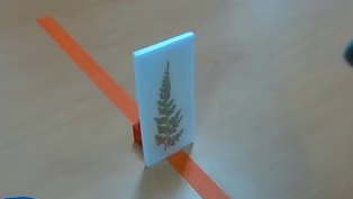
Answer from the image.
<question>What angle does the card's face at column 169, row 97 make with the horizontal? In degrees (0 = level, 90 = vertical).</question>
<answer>86°.</answer>
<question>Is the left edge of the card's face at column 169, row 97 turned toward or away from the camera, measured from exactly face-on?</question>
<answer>Toward.</answer>
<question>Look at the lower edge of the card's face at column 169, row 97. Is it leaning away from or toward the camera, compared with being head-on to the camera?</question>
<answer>Away.</answer>
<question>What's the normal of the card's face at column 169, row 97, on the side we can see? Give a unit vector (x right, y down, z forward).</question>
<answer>(0.59, 0.49, -0.65)</answer>
